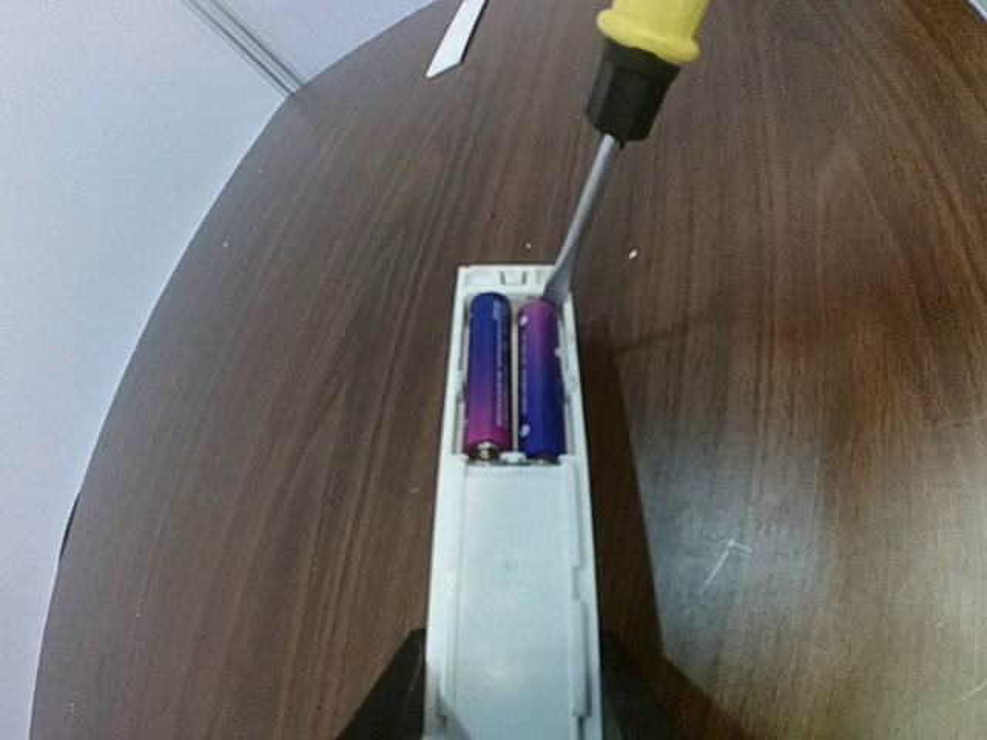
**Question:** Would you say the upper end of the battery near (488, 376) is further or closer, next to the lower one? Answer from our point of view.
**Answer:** further

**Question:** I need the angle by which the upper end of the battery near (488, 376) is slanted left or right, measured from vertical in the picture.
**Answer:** 0°

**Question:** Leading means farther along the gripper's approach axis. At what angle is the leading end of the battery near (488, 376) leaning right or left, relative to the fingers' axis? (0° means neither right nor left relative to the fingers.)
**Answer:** left by 2°

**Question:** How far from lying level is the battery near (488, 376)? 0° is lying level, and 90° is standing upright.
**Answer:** 5°

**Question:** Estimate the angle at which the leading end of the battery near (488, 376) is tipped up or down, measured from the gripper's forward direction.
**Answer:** up by 29°

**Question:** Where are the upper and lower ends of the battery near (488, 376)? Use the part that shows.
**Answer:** (488, 293) and (488, 460)

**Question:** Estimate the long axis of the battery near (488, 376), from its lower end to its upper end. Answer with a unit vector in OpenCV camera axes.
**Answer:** [-0.01, -0.78, 0.62]

